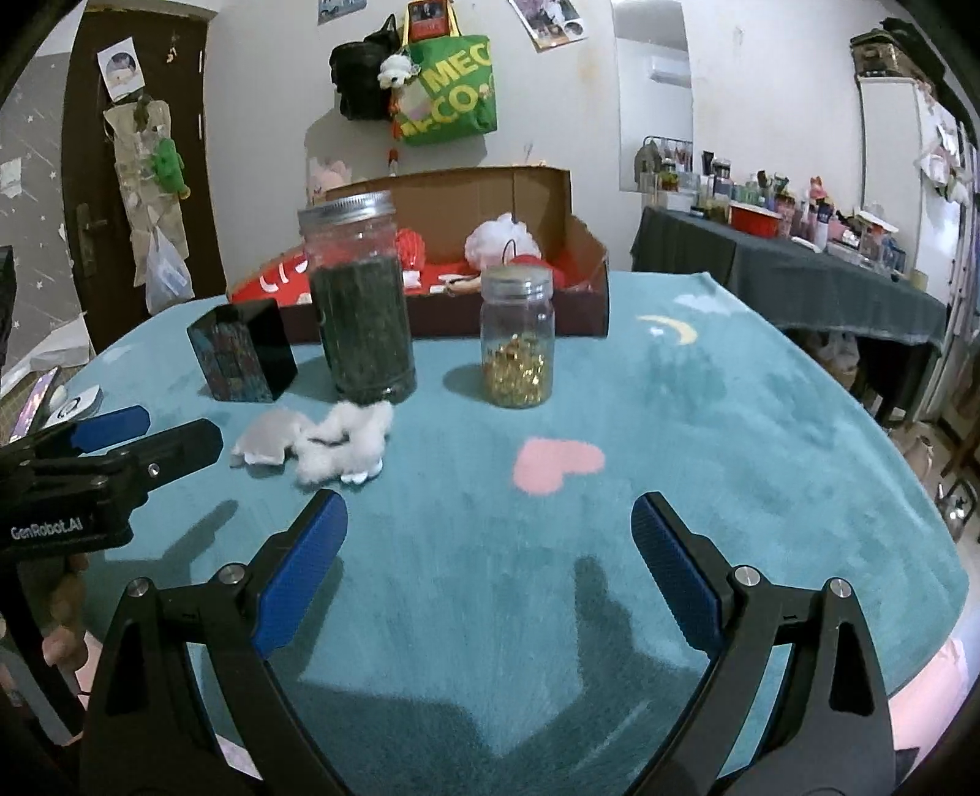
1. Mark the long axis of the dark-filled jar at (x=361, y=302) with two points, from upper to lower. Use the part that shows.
(x=341, y=198) and (x=386, y=405)
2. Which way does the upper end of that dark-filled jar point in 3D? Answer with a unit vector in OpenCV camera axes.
x=-0.08, y=-0.83, z=-0.55
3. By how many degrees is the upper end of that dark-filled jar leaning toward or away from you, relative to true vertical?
Away from me by 1 deg.
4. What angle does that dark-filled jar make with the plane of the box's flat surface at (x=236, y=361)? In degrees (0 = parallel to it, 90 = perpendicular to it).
2 deg.
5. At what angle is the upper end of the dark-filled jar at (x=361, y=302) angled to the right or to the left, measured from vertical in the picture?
To the left by 12 deg.
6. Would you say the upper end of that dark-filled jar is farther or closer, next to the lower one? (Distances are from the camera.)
Closer.
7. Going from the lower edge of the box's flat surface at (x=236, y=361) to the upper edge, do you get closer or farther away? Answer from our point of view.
Closer.
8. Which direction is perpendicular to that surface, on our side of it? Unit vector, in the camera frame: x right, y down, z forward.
x=-0.07, y=0.58, z=-0.81
